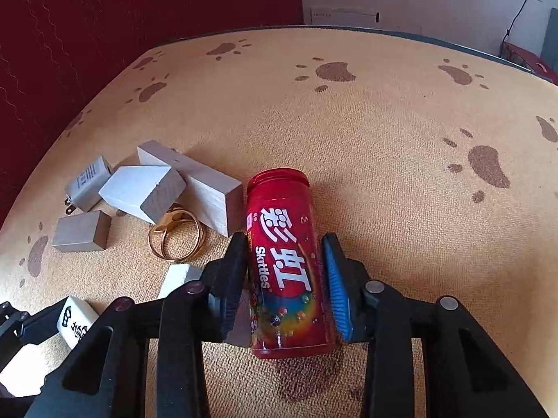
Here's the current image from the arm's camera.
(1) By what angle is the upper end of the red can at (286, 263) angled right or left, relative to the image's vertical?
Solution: left by 7°
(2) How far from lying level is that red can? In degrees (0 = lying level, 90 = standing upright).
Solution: 2°
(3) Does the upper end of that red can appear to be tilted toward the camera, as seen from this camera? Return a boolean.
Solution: false
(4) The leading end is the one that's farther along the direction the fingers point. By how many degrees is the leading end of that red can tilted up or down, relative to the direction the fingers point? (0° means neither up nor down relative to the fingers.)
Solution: up by 38°
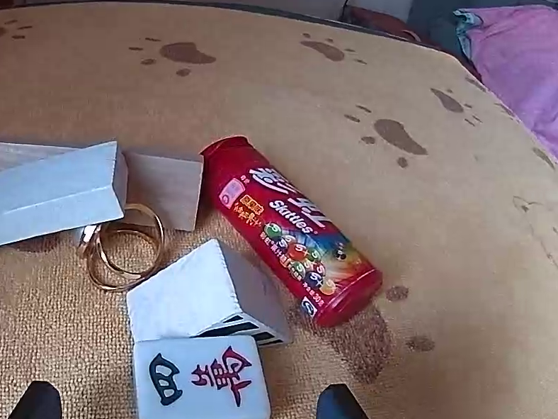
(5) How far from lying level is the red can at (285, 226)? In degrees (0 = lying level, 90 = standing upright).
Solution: 1°
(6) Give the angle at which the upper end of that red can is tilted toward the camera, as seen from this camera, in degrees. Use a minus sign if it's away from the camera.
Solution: -25
